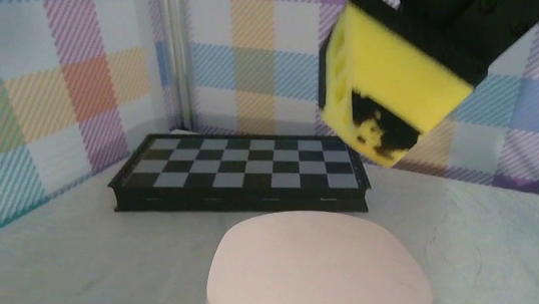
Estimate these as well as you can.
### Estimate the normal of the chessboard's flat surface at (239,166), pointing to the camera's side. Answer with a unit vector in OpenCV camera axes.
(-0.02, -0.90, -0.43)

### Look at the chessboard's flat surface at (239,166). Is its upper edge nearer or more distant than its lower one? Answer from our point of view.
More distant.

